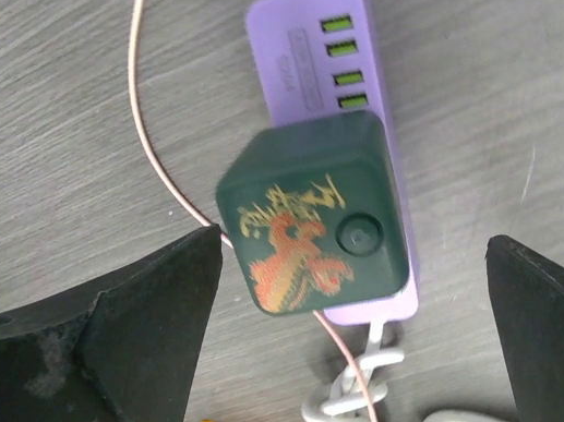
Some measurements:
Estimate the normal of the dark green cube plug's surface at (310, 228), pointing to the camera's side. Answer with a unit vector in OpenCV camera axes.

(-0.16, 0.41, -0.90)

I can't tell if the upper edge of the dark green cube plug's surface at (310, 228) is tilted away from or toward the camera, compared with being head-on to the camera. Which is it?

Toward the camera

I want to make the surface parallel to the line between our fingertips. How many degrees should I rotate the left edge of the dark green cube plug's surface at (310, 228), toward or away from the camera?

0 degrees

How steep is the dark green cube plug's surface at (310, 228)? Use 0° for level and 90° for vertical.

5 degrees

